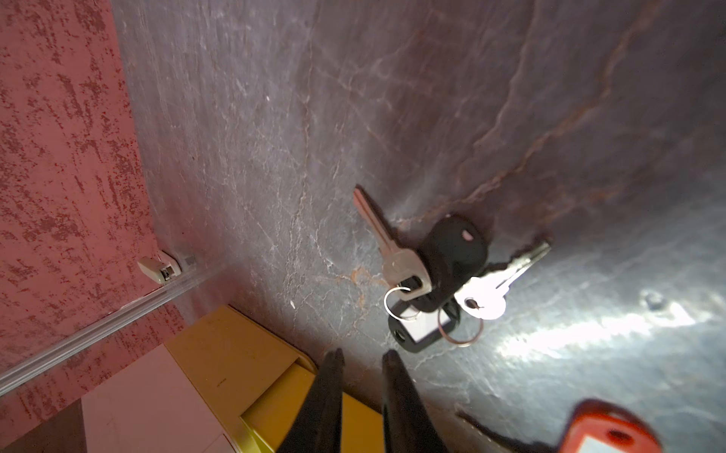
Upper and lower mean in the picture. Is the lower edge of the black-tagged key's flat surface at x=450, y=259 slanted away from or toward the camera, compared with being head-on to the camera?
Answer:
Away.
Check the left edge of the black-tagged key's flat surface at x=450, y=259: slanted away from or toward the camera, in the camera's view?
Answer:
Away.
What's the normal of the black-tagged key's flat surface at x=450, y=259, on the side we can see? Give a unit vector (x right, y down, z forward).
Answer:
(-0.64, 0.33, -0.70)
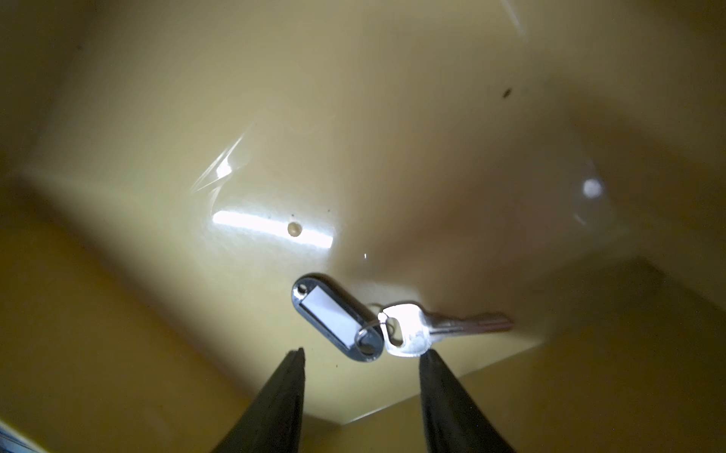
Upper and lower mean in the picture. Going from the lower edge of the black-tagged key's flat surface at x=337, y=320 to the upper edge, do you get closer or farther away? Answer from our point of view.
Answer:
Closer.
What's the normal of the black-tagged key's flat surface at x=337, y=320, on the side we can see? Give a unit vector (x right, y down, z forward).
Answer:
(-0.16, 0.35, -0.92)
